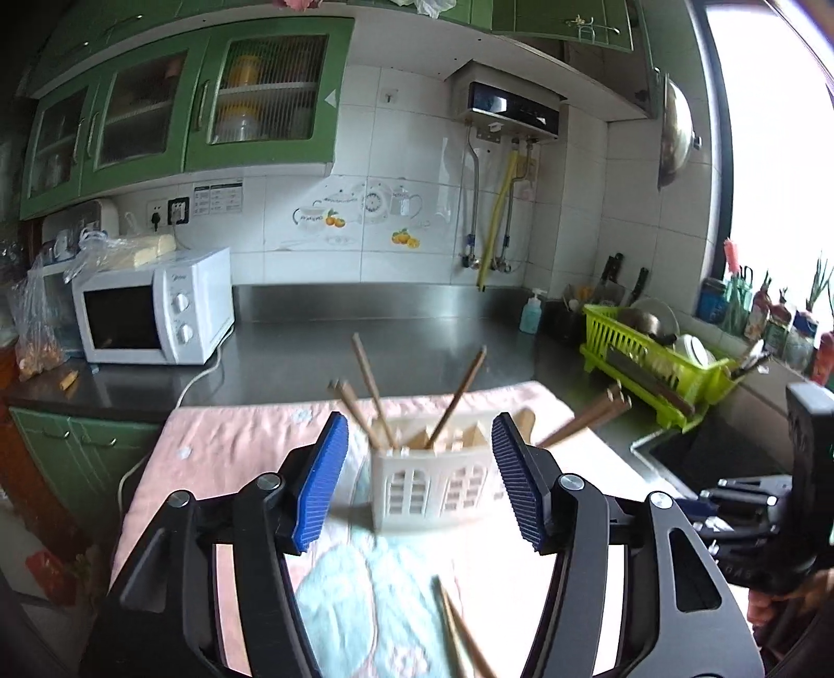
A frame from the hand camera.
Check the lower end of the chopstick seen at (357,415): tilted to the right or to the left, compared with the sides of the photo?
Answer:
right
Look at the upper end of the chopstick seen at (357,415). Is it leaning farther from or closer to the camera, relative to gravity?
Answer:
closer
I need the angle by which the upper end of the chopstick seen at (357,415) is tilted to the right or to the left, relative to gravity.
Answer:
23 degrees left
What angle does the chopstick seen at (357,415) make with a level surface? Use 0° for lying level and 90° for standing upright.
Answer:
63 degrees
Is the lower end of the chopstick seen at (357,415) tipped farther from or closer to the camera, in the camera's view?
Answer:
farther
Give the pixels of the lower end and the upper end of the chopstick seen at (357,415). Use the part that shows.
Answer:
(381,450) and (335,379)
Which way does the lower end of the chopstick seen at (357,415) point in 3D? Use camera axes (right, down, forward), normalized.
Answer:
[0.25, 0.75, 0.61]
